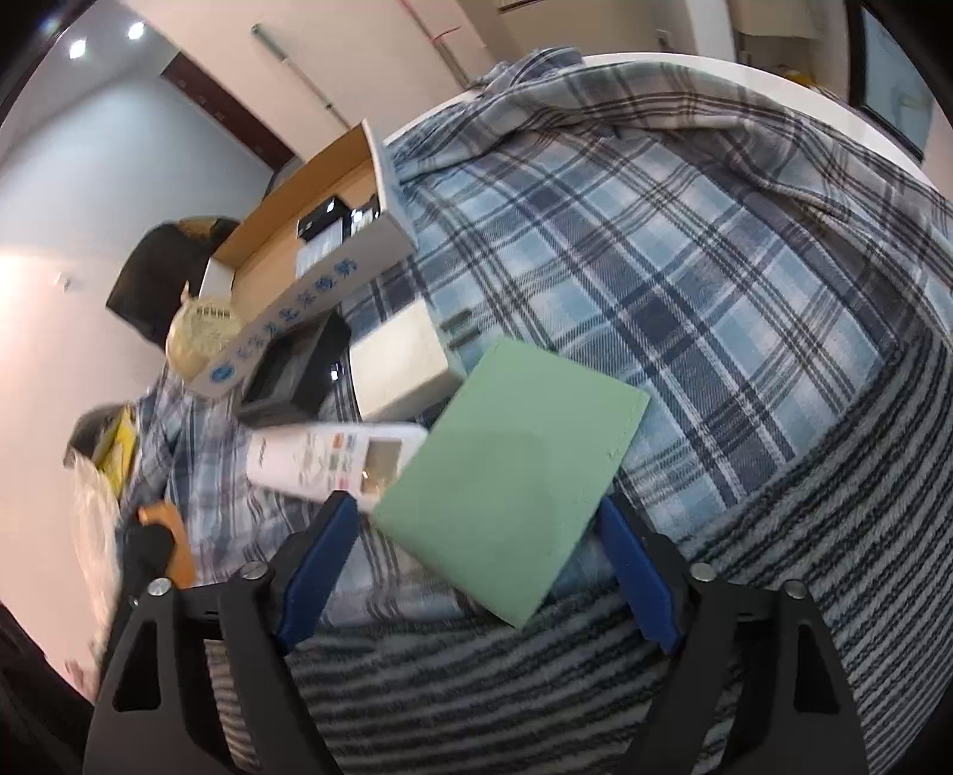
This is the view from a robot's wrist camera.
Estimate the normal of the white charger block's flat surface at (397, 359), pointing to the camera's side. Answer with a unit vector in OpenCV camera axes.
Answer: (-0.41, -0.34, -0.85)
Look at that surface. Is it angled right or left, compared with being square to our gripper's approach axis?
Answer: left
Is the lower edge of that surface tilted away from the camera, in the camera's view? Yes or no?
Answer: no
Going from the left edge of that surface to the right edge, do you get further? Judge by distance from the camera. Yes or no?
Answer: no
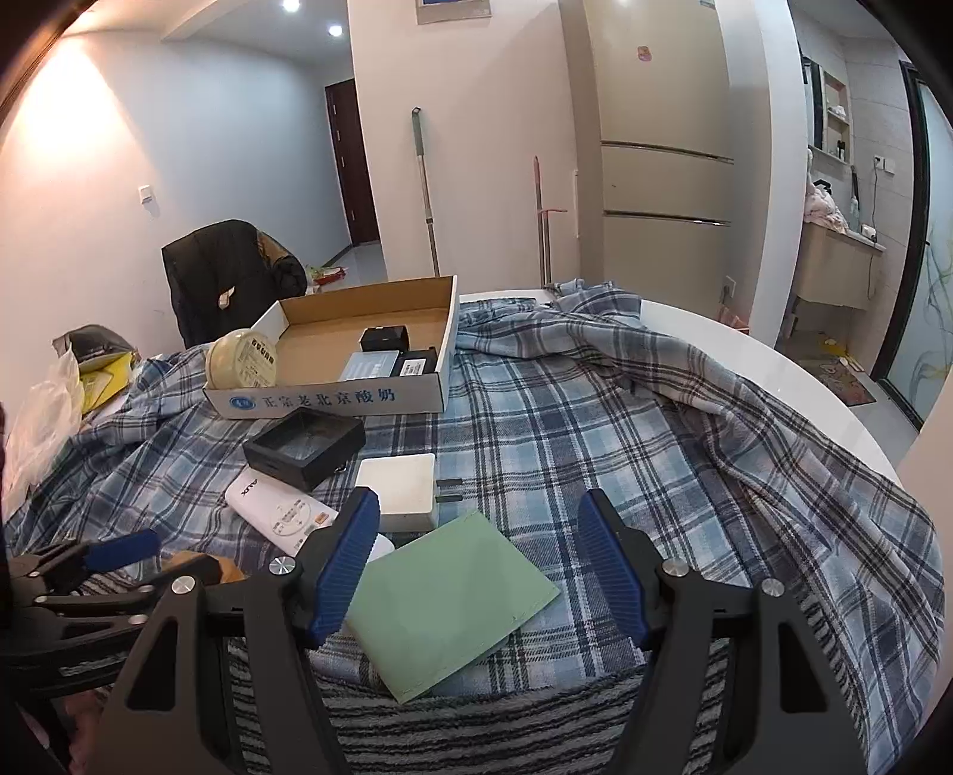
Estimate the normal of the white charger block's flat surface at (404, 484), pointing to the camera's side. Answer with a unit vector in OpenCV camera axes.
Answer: (-0.09, -0.78, -0.61)
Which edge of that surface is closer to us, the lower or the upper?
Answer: the lower edge
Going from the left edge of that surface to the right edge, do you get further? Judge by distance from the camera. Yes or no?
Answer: no
